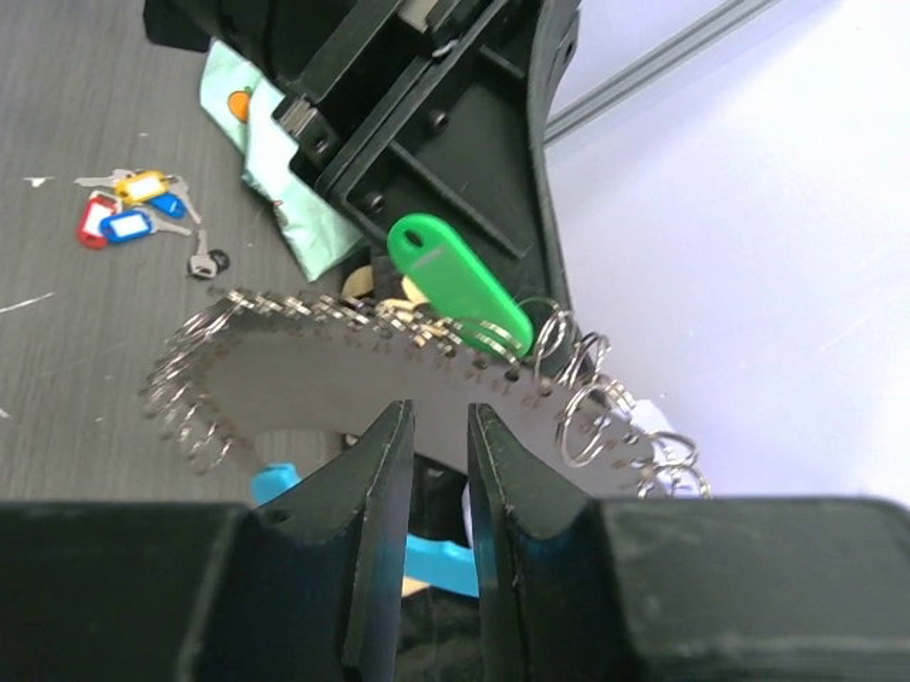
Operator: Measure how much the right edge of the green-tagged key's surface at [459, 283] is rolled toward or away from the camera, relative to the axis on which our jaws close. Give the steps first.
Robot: Normal (right, down, forward): x=-0.41, y=0.31, z=-0.86
Line between the fingertips: x=1.00, y=0.00, z=0.01
Result: 25° toward
